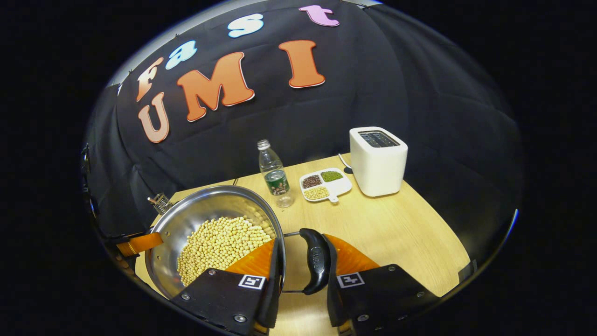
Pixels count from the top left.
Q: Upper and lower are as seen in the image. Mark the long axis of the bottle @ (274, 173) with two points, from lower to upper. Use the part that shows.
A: (286, 207) and (262, 139)
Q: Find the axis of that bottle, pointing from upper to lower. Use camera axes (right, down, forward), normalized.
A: [0.22, 0.90, 0.38]
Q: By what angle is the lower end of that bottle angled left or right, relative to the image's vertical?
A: 20 deg right
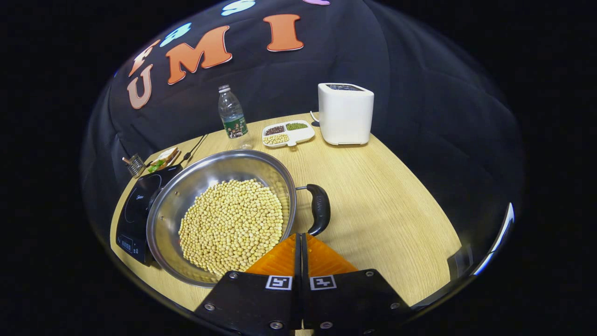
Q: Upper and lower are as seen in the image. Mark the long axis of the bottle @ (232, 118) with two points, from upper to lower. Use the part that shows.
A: (223, 85) and (244, 150)
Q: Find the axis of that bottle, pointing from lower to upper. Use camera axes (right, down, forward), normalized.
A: [-0.15, -0.81, -0.56]
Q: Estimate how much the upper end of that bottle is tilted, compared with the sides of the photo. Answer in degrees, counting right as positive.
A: -18
